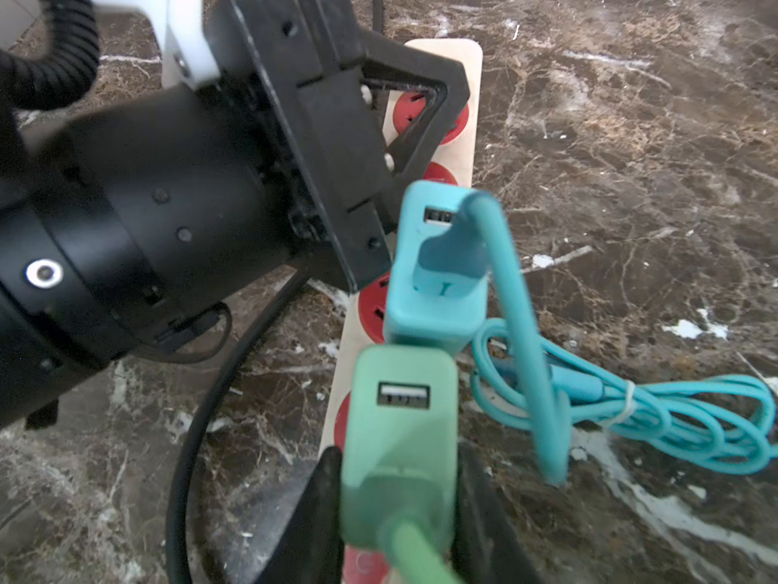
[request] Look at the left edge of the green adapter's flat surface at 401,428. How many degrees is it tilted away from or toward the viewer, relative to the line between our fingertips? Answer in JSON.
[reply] {"direction": "toward", "degrees": 1}
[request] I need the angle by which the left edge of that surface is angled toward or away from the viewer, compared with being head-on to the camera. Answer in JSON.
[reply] {"direction": "toward", "degrees": 1}
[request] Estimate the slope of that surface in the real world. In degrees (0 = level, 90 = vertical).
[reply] 8°
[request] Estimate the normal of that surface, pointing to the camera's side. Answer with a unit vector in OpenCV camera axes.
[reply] x=-0.01, y=-0.30, z=-0.95
